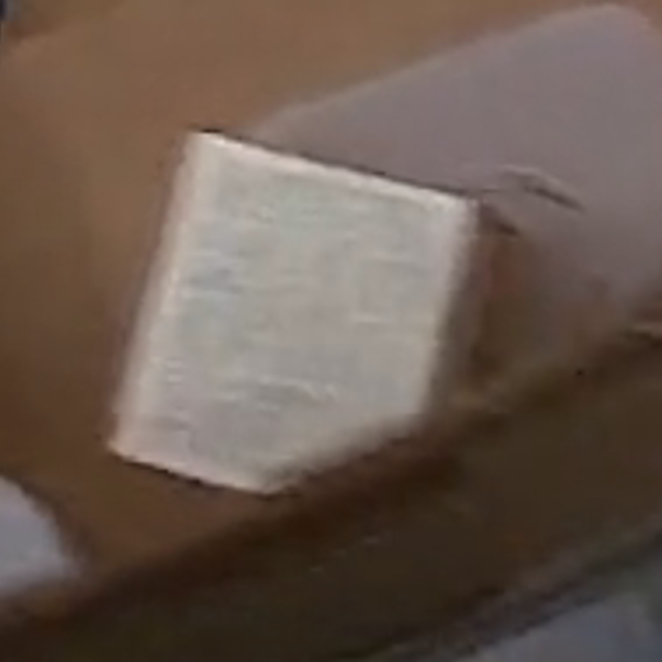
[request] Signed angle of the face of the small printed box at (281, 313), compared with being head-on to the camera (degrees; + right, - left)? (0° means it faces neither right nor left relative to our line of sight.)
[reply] -18
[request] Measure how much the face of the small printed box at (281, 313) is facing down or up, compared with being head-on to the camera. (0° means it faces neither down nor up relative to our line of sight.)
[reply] 6° up
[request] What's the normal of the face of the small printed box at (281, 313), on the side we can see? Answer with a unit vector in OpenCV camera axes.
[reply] x=-0.28, y=-0.09, z=-0.95
